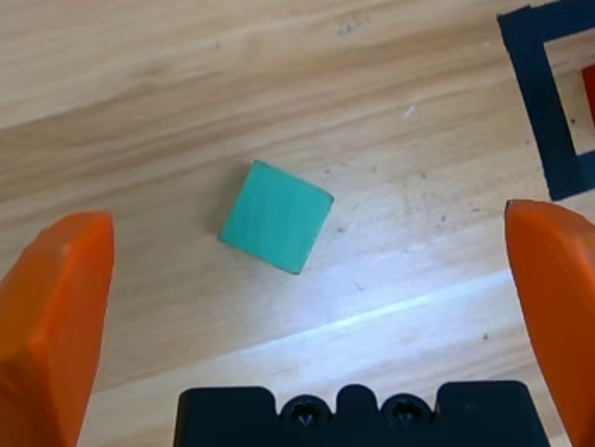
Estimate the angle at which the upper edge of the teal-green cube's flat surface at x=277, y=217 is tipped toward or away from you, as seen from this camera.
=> 1 degree away from me
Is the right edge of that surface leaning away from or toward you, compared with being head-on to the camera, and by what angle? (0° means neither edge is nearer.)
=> 4 degrees away from me
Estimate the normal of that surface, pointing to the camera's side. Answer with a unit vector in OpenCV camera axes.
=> x=0.10, y=-0.01, z=-0.99
